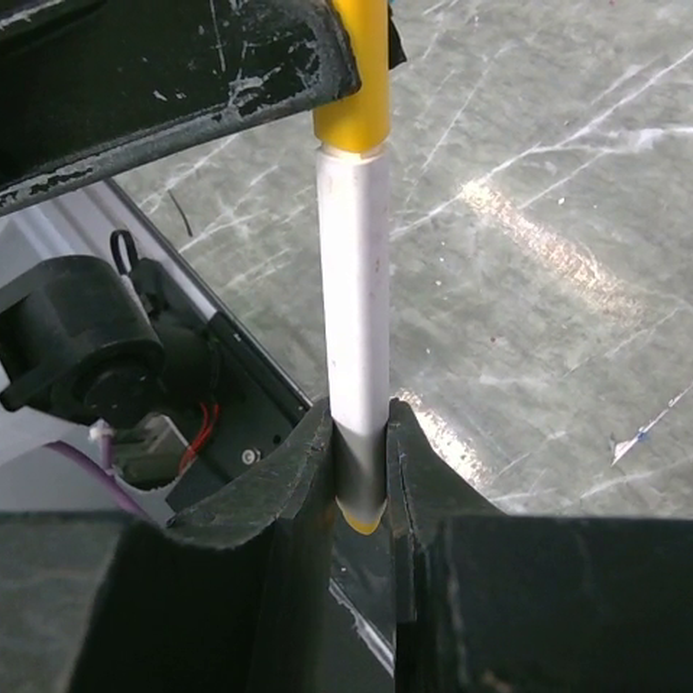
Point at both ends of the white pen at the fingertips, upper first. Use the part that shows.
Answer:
(355, 0) and (361, 533)
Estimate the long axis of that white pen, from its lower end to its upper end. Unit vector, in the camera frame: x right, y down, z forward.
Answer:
(-0.02, -0.84, -0.54)
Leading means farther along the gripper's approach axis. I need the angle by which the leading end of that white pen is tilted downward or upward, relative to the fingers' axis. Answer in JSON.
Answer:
{"direction": "up", "degrees": 72}
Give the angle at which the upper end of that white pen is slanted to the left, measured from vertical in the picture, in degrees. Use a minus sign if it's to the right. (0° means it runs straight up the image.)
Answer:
1
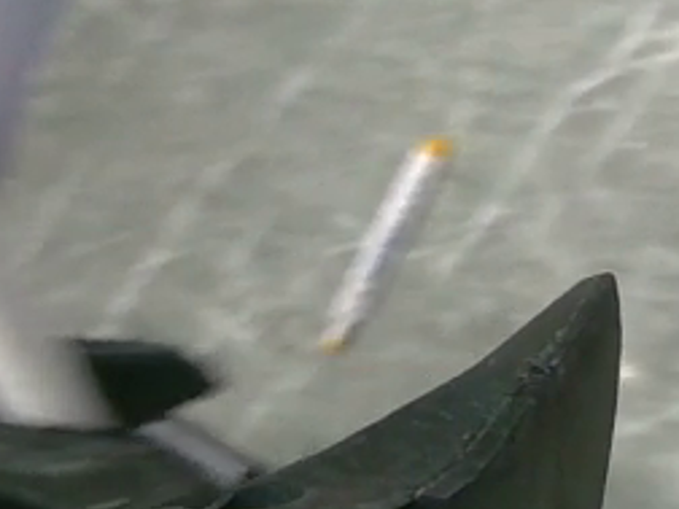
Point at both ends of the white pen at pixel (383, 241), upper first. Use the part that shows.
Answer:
(436, 135) and (328, 351)
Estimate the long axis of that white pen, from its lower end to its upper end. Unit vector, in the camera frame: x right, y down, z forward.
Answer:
(0.40, -0.86, -0.32)
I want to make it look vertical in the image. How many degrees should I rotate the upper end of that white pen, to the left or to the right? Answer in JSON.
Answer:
{"turn": "left", "degrees": 27}
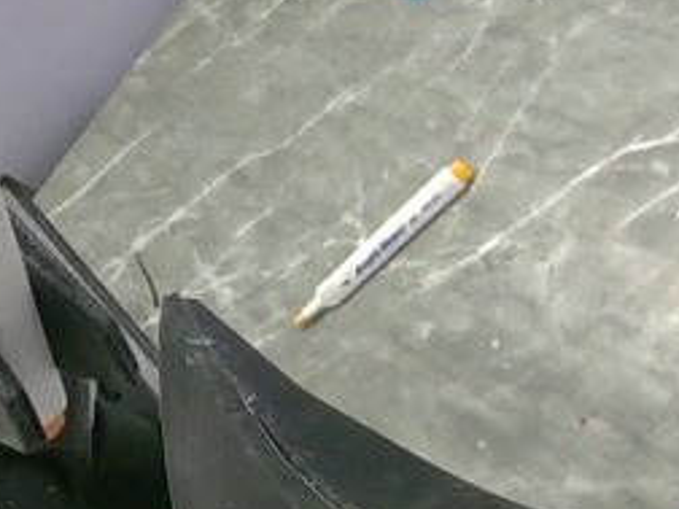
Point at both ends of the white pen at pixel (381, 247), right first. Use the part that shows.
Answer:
(469, 165) and (296, 326)
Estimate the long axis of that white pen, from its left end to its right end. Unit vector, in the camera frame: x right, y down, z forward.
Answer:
(0.71, -0.69, -0.16)
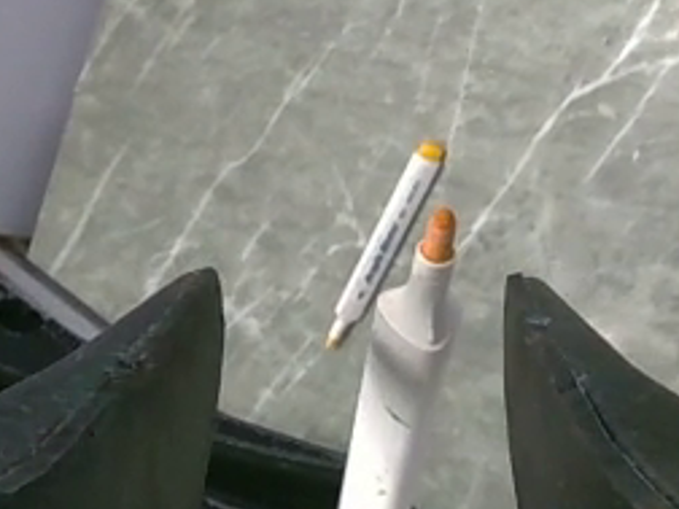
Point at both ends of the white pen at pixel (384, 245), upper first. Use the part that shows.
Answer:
(436, 143) and (330, 349)
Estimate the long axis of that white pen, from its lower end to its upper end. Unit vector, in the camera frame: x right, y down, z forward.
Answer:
(0.42, -0.84, -0.34)
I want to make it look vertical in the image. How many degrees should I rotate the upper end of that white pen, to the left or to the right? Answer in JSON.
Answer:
{"turn": "left", "degrees": 27}
